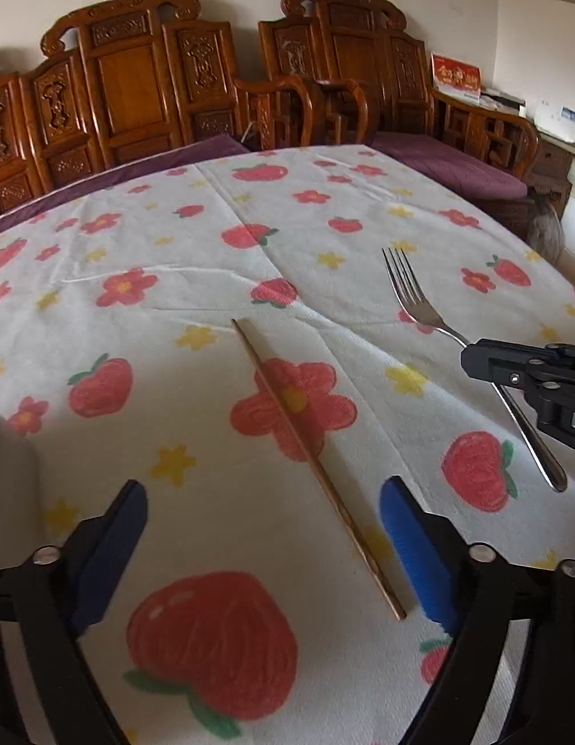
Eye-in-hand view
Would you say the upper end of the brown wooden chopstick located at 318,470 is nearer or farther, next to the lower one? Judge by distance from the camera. Farther
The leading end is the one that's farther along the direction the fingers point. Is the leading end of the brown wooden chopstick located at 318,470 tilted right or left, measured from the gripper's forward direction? Left
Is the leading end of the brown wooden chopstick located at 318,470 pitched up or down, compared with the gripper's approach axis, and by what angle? 37° up
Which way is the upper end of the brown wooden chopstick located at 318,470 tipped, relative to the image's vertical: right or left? Left
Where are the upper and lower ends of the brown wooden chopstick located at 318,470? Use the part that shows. 231,319 and 403,619
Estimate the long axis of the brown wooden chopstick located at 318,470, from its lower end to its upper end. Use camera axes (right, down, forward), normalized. x=-0.45, y=-0.70, z=0.56
